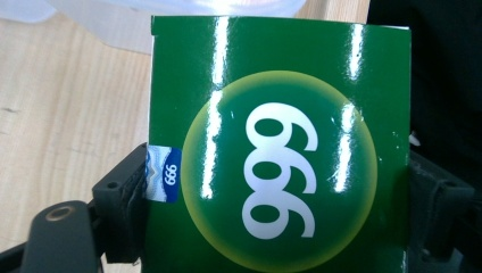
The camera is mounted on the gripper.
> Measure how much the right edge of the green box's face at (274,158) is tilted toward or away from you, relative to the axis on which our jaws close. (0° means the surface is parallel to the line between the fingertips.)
1° toward me
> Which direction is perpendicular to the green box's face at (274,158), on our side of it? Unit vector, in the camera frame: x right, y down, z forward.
(-0.02, -0.02, -1.00)
